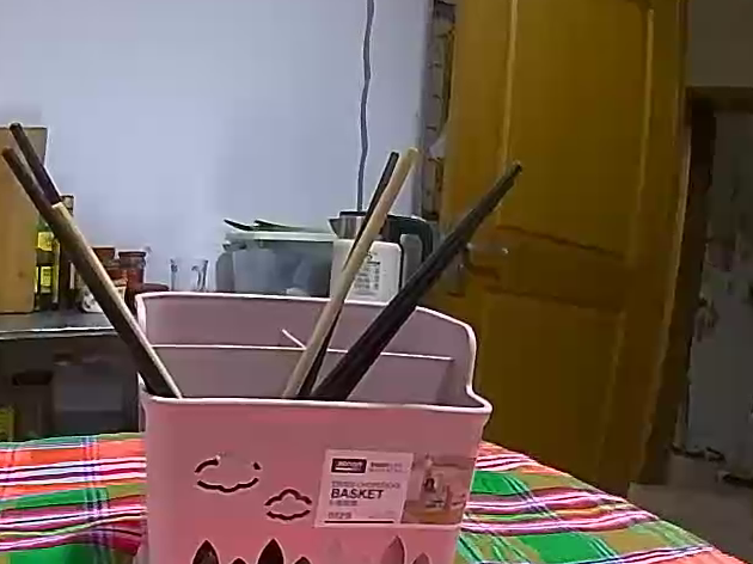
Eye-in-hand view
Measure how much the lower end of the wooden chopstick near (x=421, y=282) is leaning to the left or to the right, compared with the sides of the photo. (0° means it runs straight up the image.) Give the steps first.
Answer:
Ends: lower (x=323, y=403); upper (x=520, y=164)
Result: Left by 40 degrees.
